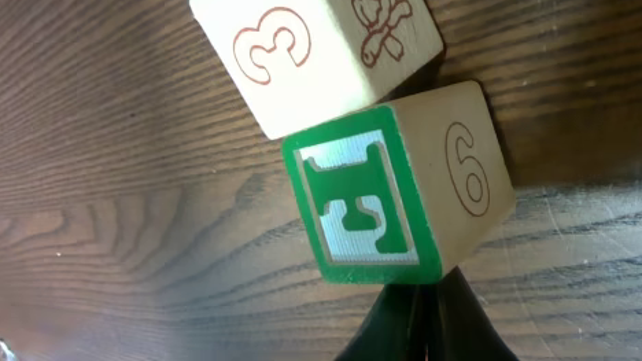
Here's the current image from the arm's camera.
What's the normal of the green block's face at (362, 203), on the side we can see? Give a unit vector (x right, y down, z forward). [-0.66, 0.33, -0.67]
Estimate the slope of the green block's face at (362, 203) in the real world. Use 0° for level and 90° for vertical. 13 degrees
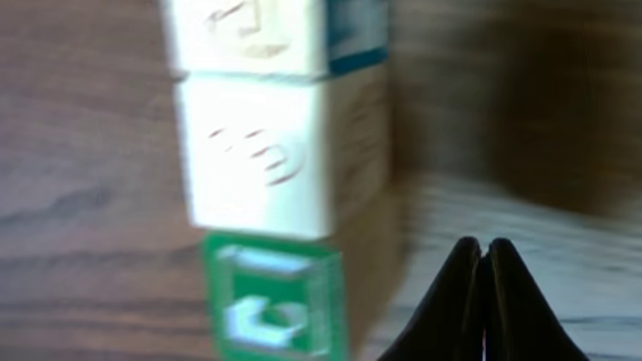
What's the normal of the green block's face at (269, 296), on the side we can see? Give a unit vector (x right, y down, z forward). [-0.47, 0.37, -0.80]
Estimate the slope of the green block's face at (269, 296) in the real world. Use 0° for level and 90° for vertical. 2 degrees
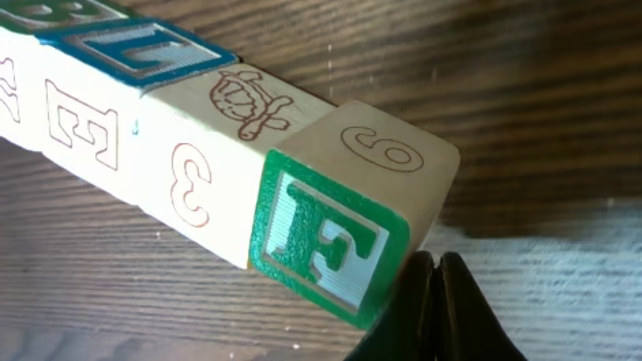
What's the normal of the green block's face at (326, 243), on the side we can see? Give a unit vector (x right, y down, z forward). [-0.52, 0.36, -0.77]
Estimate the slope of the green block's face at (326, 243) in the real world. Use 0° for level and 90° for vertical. 5 degrees
